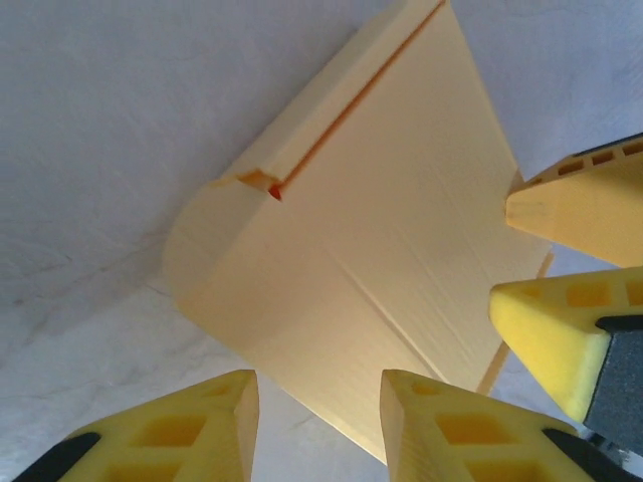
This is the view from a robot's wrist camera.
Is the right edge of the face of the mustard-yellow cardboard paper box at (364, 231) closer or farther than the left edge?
farther

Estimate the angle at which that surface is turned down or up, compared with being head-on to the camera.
down by 6 degrees

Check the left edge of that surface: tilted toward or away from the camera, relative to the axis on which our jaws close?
toward

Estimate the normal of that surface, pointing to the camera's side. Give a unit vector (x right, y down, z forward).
(0.59, 0.10, -0.80)

